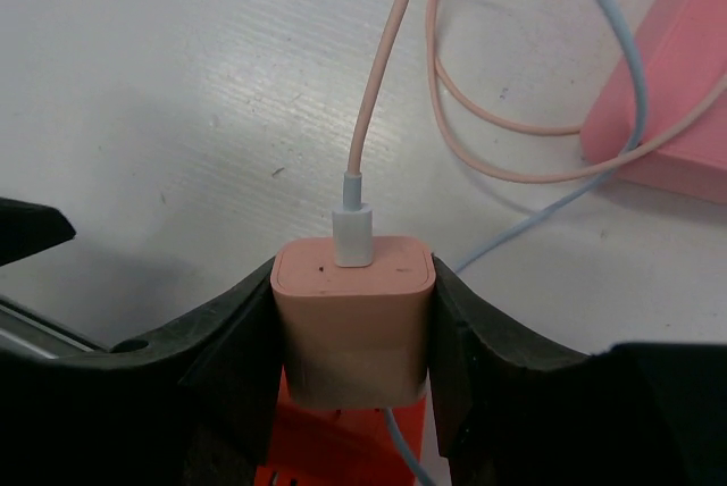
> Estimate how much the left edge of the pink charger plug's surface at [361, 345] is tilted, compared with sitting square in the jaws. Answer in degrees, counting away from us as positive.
-1
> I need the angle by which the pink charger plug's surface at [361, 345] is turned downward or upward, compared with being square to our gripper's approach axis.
24 degrees up
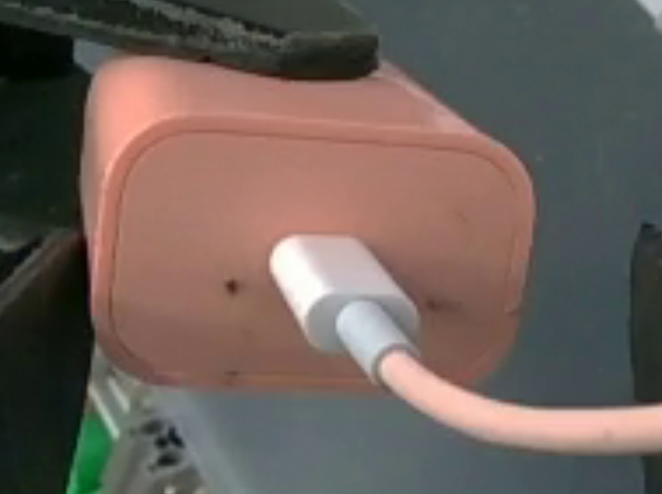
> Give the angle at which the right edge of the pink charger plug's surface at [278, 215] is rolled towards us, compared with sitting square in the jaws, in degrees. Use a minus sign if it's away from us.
-13
